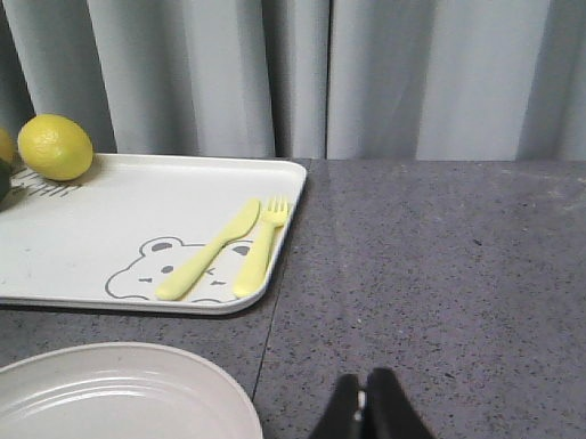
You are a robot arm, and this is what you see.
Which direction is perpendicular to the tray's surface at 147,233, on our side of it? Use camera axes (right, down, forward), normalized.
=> [-0.07, -0.88, -0.47]
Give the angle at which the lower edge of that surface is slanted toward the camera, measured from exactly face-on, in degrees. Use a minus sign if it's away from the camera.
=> 62
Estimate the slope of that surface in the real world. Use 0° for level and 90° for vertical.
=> 1°
